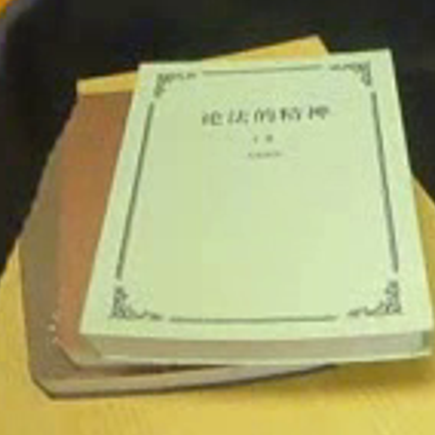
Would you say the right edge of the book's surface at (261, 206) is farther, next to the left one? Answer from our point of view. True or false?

false

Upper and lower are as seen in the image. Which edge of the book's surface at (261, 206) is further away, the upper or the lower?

upper

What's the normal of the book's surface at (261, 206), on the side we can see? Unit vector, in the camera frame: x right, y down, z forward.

[-0.17, -0.58, -0.80]

